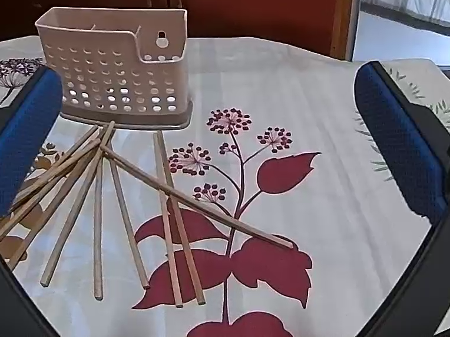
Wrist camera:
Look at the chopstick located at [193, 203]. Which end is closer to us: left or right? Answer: right
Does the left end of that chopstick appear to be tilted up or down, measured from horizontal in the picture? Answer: up
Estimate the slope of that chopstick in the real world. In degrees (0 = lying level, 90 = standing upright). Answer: 1°
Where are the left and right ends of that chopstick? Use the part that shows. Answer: [98, 147] and [294, 248]
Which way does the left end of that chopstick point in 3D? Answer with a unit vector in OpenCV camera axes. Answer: [-0.85, -0.40, 0.34]
